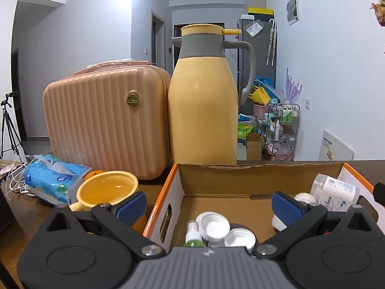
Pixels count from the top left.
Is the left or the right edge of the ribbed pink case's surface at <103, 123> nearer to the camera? The right edge.
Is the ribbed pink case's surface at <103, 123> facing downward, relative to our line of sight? Yes.
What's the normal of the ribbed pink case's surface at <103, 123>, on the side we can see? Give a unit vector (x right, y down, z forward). [-0.09, 0.36, -0.93]
